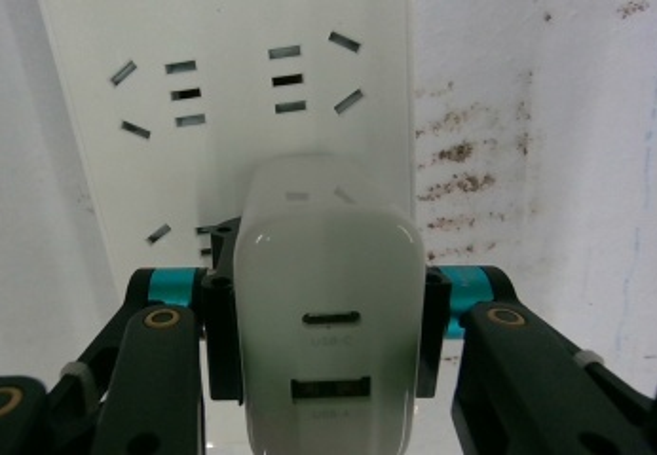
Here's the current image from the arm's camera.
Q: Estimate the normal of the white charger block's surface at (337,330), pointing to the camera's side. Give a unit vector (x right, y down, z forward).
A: x=0.17, y=0.31, z=-0.94
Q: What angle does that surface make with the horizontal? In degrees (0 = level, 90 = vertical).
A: 3°
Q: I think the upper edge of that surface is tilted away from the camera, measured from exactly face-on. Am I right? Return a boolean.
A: false
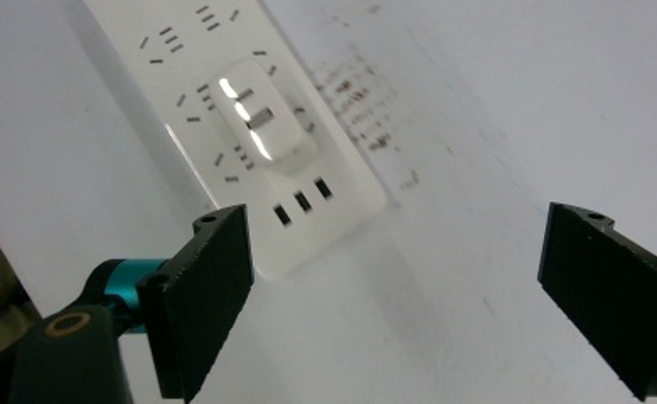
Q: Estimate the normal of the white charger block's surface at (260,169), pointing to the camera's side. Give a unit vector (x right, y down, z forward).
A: x=-0.03, y=-0.09, z=-1.00
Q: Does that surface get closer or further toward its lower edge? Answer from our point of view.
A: closer
